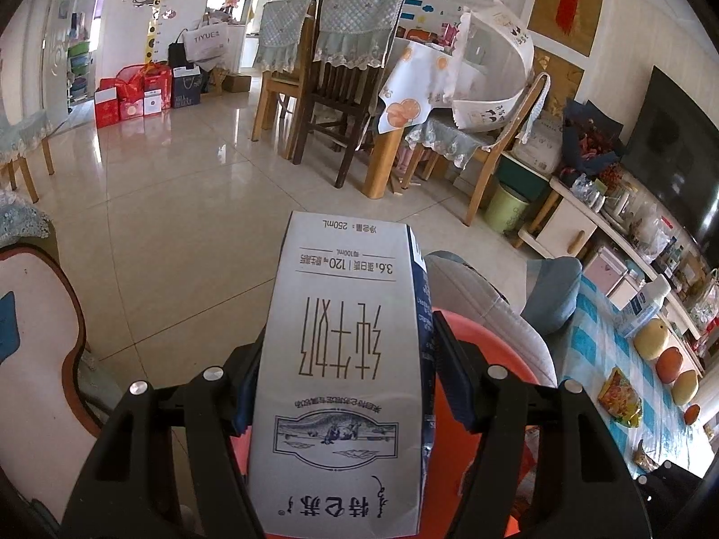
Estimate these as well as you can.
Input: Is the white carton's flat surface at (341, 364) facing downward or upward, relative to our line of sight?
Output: Upward.
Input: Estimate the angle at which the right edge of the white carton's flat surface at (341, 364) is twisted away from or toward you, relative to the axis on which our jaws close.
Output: Away from me by 5°.
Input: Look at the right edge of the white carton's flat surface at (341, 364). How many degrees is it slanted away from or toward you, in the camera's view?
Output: Away from me by 3°.
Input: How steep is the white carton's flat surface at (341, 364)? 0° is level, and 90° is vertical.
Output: 15°.
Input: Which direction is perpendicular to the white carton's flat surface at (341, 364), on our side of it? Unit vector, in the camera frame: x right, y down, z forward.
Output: [0.11, -0.52, -0.85]
